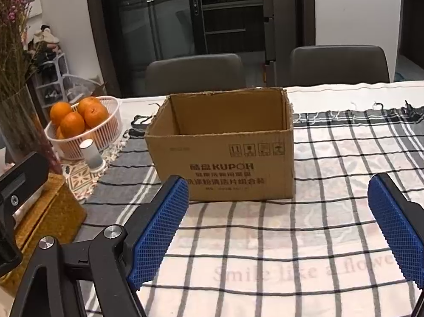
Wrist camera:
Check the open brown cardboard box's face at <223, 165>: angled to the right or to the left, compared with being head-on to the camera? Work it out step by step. Normal (right, down, forward): [-0.17, 0.64, -0.75]
Result: To the left.
